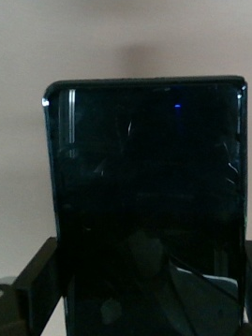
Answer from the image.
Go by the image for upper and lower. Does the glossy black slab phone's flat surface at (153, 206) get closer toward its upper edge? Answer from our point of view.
Yes

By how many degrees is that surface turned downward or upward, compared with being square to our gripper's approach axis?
5 degrees down

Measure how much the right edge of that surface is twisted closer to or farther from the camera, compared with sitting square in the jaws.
1 degree closer

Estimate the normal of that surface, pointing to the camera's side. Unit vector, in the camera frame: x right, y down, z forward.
(-0.15, 0.32, -0.94)

